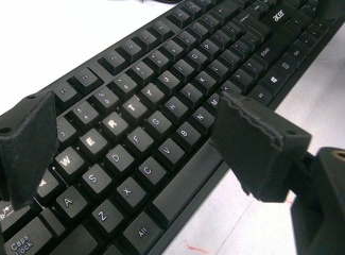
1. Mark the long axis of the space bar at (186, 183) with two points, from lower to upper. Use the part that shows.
(156, 219) and (216, 148)
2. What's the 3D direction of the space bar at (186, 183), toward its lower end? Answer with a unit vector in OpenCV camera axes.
x=-0.59, y=0.58, z=-0.56
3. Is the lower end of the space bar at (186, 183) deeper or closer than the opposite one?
Closer
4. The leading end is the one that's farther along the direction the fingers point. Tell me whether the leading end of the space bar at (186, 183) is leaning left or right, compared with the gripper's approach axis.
Right
